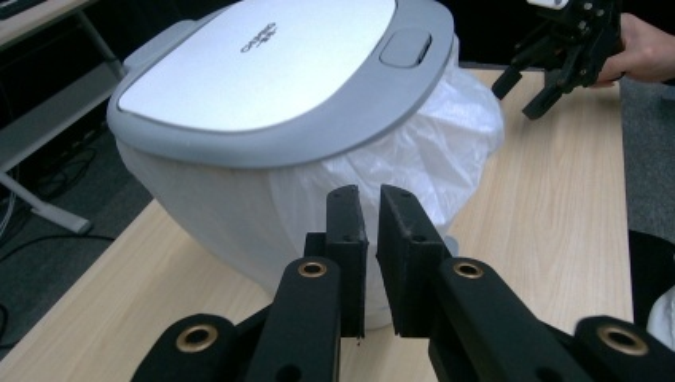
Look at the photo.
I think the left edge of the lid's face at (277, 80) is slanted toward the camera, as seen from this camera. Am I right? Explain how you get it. Normal (right, down, forward): (-0.17, -0.64, -0.75)
Result: no
